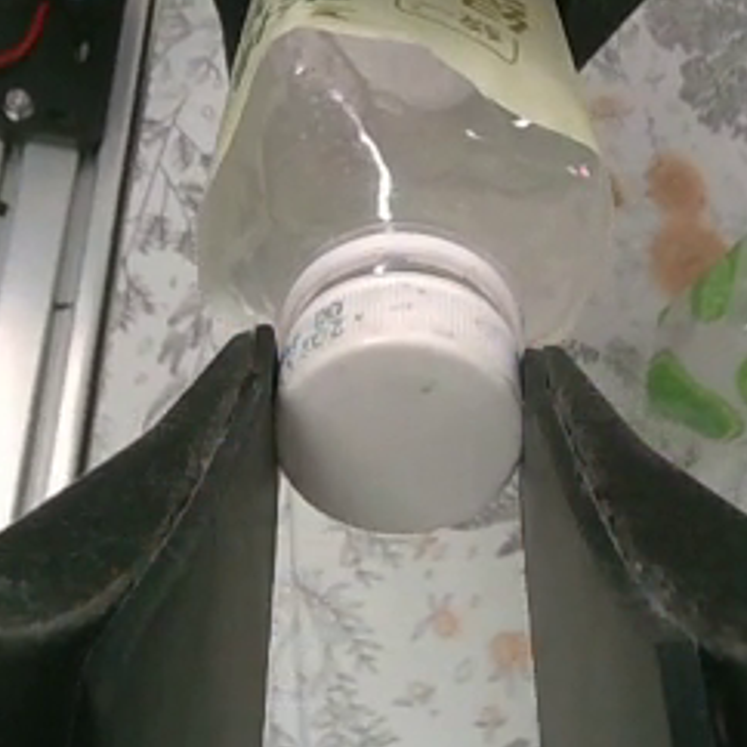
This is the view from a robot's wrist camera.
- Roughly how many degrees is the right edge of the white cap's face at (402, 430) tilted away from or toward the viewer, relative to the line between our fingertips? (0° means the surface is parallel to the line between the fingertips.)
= 1° away
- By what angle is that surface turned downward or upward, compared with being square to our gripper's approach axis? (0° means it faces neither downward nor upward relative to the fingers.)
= 23° up
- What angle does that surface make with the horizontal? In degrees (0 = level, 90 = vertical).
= 55°
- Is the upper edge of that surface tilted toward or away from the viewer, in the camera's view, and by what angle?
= 37° toward
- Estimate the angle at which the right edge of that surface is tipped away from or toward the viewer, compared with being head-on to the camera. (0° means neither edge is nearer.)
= 0°
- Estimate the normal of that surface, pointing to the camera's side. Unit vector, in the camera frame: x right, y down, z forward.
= [-0.02, 0.57, -0.82]
